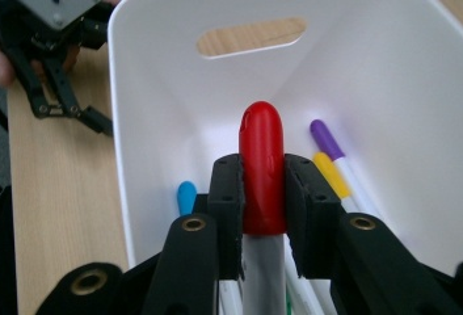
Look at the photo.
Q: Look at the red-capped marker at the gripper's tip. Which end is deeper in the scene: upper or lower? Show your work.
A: Ends: upper (259, 101); lower (268, 234)
Axis, lower to upper (right, down, forward): x=-0.02, y=-0.93, z=0.35
Result: The upper end.
